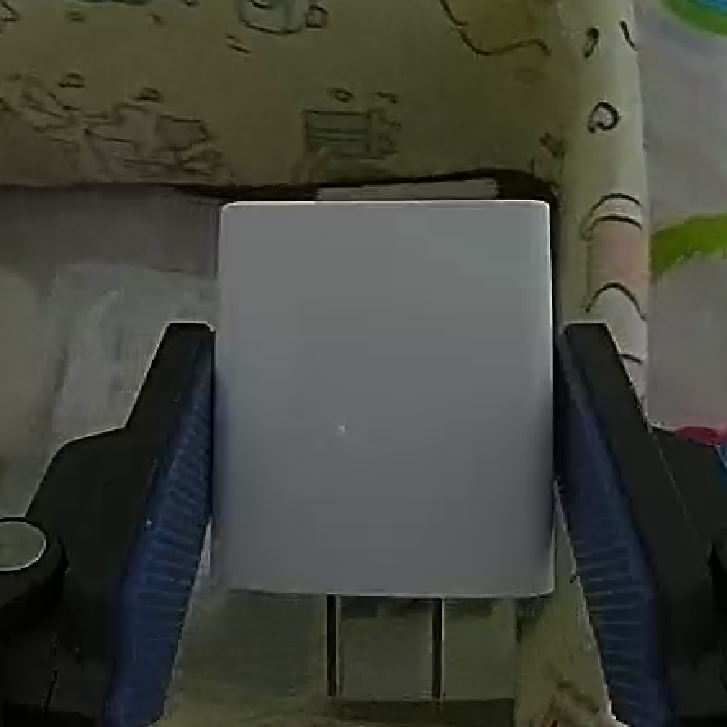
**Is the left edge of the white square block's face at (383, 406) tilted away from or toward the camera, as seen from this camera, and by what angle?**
Away from the camera by 6°

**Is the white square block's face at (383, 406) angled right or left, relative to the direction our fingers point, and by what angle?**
Left by 8°

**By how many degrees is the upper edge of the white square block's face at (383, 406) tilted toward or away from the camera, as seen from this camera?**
Toward the camera by 2°

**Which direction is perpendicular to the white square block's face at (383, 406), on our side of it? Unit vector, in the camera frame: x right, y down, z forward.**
x=-0.13, y=-0.01, z=-0.99

